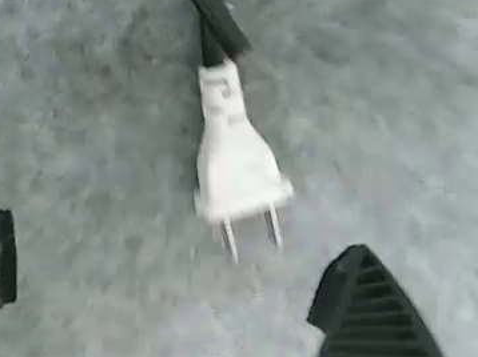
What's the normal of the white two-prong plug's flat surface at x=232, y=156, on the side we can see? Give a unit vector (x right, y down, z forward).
(0.36, 0.34, -0.87)
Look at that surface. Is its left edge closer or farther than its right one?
closer
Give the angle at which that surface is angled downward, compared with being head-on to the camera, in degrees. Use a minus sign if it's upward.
20
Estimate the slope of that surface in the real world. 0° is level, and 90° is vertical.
6°
